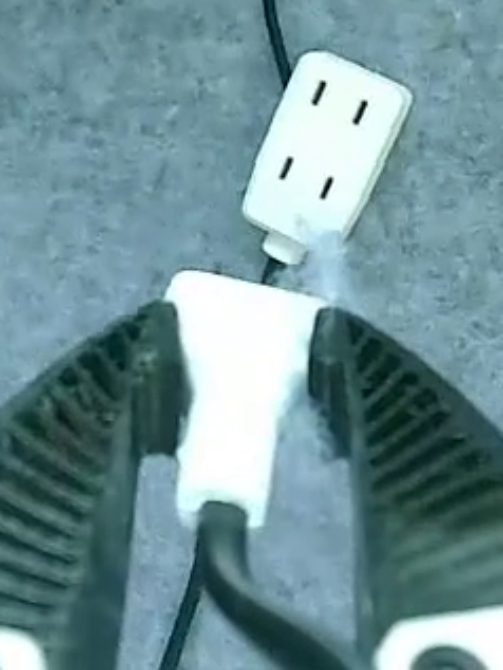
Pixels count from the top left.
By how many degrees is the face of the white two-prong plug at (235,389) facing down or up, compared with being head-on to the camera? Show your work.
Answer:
Normal (right, down, forward): [0.07, -0.62, -0.78]
Result: up by 35°
